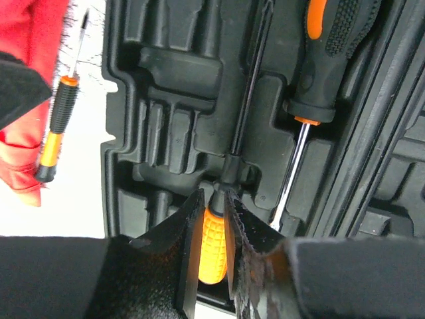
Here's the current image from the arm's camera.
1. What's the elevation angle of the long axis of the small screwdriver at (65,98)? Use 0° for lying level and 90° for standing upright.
9°
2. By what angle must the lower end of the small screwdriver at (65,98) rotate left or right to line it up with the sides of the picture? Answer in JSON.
{"turn": "right", "degrees": 15}
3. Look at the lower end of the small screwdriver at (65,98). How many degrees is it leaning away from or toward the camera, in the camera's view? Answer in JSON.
{"direction": "away", "degrees": 18}
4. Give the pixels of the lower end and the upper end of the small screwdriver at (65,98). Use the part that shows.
(43,182) and (88,10)
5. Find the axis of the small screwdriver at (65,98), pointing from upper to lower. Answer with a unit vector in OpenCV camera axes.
(-0.42, 0.86, 0.30)
